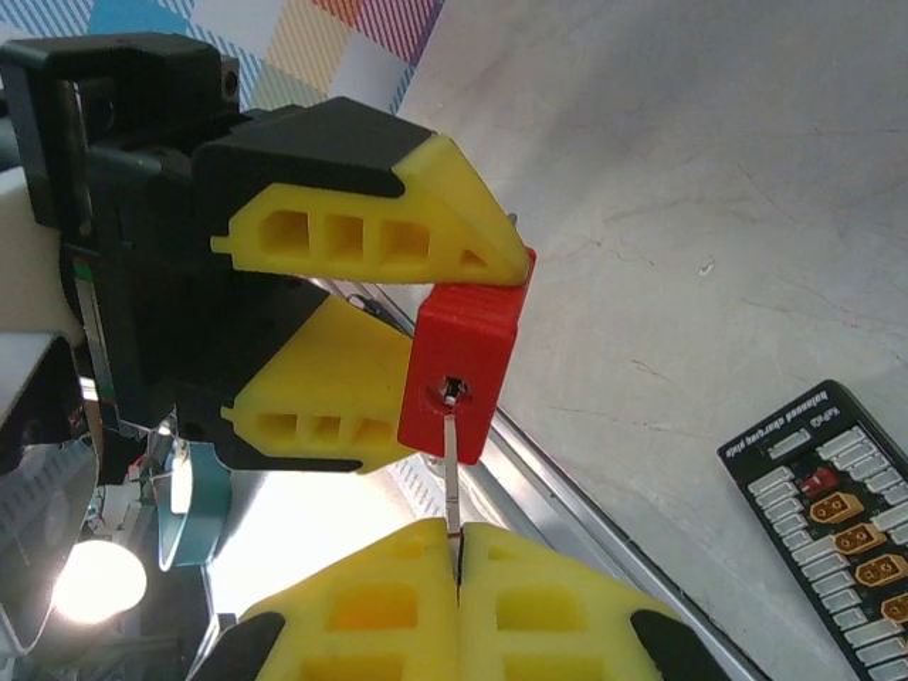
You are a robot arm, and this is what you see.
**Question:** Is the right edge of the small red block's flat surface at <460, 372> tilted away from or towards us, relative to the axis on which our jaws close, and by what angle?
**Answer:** Towards us by 14 degrees

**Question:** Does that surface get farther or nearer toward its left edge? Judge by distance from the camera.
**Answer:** Farther

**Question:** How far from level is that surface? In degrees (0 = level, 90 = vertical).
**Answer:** 55 degrees

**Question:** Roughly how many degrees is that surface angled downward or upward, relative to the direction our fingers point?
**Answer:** Downward by 5 degrees

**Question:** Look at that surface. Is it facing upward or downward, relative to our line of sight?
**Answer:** Downward

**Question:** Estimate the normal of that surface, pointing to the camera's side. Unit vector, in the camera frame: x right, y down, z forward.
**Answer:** (-0.24, 0.51, -0.83)

